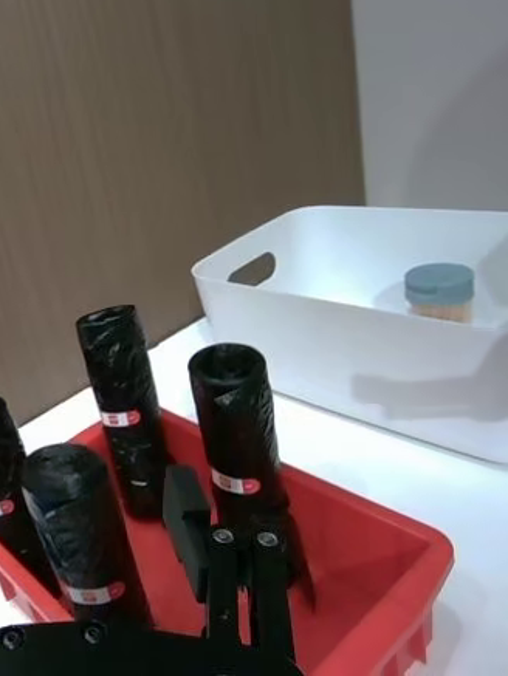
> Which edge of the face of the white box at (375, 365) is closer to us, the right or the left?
Right
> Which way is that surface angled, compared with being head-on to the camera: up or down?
Down
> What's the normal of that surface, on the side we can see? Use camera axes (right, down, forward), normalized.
[-0.60, 0.53, -0.60]
